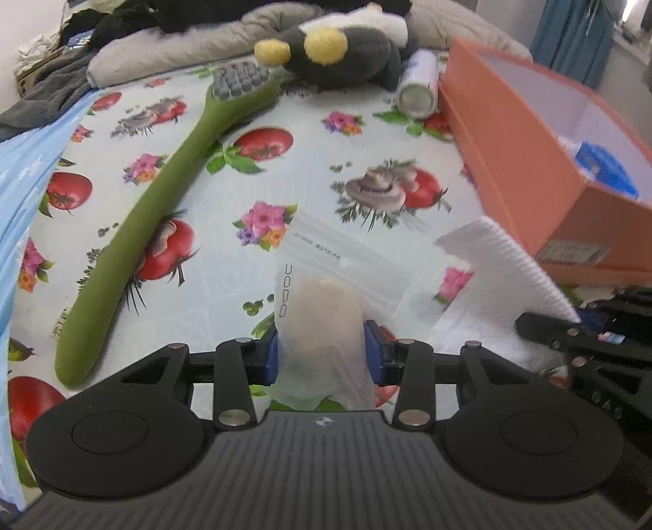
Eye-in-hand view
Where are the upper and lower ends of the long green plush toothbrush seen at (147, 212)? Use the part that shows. (269, 60) and (67, 388)
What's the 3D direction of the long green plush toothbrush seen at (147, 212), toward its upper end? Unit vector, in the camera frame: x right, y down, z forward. x=0.18, y=-0.83, z=0.53
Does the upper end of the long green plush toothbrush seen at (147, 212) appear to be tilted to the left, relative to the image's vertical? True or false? false
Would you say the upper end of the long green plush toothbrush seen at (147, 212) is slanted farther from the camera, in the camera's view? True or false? true
